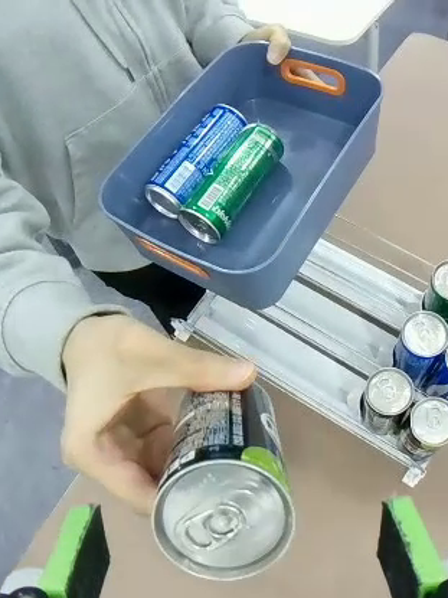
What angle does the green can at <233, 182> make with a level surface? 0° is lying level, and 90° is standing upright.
0°.

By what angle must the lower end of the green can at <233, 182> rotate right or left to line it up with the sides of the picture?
Turn it right by 36°.

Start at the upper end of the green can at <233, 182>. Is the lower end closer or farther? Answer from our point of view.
Closer.

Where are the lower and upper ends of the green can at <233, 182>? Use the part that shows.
<194, 235> and <272, 129>

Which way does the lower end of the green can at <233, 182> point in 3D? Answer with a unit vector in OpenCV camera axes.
[-0.53, 0.81, -0.26]

